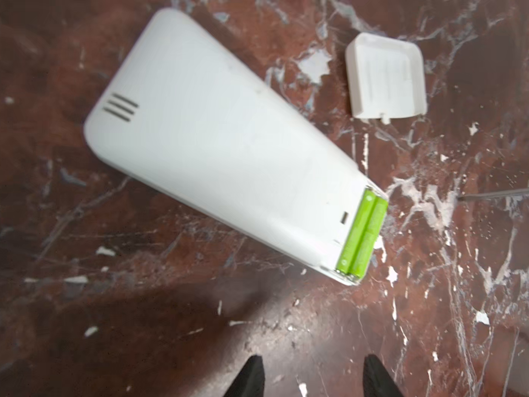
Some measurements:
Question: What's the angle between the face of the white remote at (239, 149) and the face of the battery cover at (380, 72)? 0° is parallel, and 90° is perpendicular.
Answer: 9 deg.

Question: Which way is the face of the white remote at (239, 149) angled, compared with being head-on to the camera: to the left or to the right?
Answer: Right.

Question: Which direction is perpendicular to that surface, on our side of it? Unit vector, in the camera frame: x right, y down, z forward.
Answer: x=0.37, y=-0.06, z=-0.93

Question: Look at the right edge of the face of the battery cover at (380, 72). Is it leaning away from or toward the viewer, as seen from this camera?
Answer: Away.

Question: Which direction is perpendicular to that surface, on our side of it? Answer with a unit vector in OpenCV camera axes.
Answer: x=0.40, y=0.10, z=-0.91

